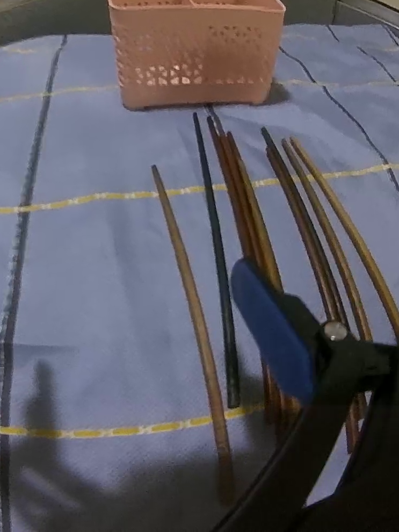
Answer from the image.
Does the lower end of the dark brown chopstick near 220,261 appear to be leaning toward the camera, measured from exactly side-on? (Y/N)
Y
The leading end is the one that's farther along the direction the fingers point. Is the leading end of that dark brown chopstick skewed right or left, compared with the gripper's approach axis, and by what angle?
Right by 6 deg.
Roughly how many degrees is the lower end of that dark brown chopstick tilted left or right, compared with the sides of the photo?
Right by 8 deg.
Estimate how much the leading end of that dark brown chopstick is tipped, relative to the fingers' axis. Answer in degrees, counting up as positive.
32
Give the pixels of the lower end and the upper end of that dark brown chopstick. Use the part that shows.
232,408 and 192,113
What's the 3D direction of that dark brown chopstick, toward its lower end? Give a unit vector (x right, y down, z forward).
x=0.10, y=0.89, z=-0.45
